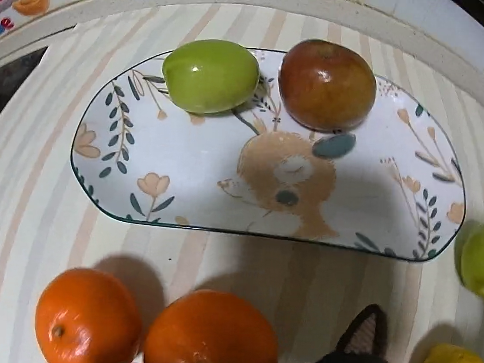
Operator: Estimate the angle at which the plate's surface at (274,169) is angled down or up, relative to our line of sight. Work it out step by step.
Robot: Normal (right, down, forward): (0.01, -0.47, -0.88)
Result: 31° up
